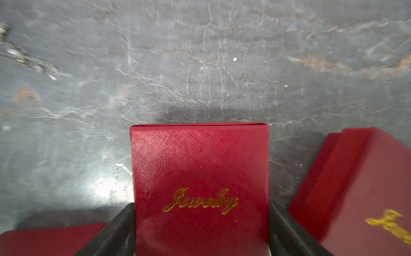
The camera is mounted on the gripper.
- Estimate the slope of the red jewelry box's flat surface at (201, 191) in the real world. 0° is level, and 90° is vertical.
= 2 degrees
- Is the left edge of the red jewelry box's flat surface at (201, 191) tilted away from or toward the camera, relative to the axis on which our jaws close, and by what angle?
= toward by 2 degrees
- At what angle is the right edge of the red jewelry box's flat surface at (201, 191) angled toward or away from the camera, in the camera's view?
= away by 2 degrees
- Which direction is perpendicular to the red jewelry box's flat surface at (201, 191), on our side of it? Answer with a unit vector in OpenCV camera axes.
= (0.05, 0.02, -1.00)
